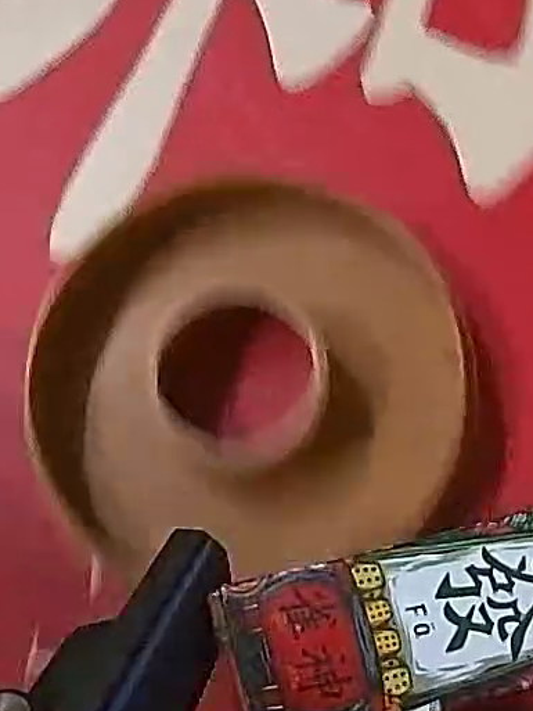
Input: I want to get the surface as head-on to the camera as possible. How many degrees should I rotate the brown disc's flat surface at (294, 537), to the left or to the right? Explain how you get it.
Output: Normal (right, down, forward): (-0.17, -0.27, -0.95)
Result: Turn it 8° right
